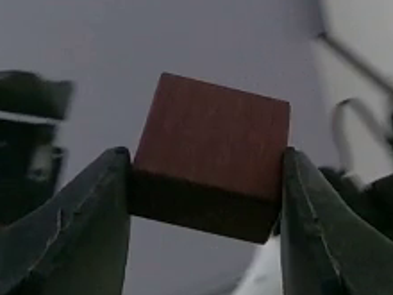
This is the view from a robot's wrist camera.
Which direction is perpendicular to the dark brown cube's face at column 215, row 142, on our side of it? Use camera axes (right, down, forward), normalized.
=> x=0.10, y=-0.55, z=-0.83
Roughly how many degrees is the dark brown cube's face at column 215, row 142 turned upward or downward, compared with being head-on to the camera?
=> up by 34 deg
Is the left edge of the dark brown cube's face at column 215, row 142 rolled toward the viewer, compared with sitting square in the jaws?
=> yes
